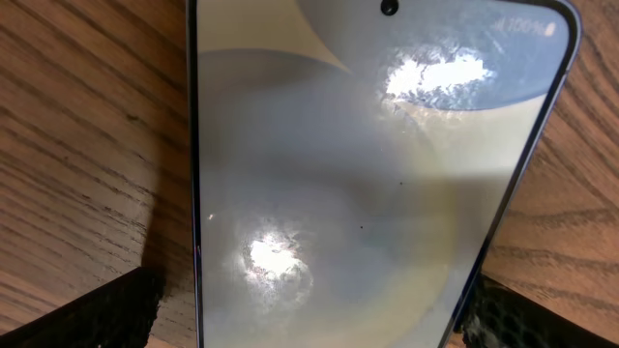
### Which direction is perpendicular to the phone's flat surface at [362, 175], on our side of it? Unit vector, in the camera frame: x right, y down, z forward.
x=0.00, y=0.38, z=-0.93

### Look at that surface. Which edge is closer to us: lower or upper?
The upper edge

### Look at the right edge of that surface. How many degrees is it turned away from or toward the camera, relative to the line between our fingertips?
1 degree away from the camera

